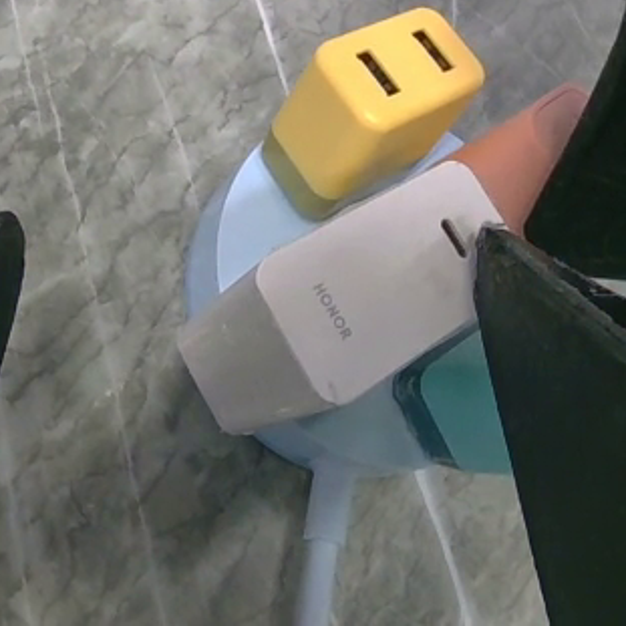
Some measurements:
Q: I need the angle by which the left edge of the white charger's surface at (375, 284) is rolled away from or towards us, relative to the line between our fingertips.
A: 19° towards
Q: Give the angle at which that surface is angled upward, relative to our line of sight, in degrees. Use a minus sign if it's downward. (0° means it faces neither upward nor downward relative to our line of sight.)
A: 16
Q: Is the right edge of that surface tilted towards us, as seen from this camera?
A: no
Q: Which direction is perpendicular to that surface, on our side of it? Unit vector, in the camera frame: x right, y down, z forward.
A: x=0.36, y=-0.22, z=-0.91
